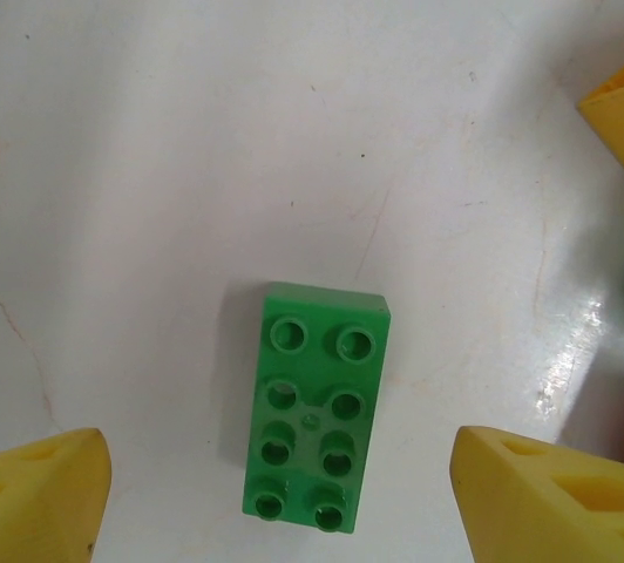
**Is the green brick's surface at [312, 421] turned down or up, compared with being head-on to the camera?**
down

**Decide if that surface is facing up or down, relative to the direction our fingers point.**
up

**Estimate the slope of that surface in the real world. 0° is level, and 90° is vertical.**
1°

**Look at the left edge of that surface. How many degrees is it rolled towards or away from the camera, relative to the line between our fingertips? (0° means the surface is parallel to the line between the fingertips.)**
away by 7°

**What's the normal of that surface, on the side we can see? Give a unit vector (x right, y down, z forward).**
x=-0.06, y=0.23, z=-0.97

